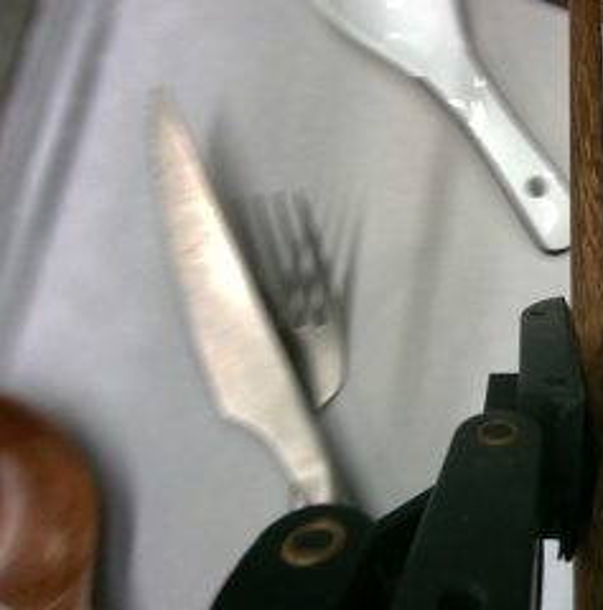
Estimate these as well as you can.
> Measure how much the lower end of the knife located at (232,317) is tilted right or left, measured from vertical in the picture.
23 degrees right.
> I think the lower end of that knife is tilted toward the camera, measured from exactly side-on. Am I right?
Yes.
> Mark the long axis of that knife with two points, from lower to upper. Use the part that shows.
(317,513) and (138,95)
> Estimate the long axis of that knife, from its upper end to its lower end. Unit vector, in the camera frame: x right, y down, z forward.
x=0.36, y=0.91, z=-0.20
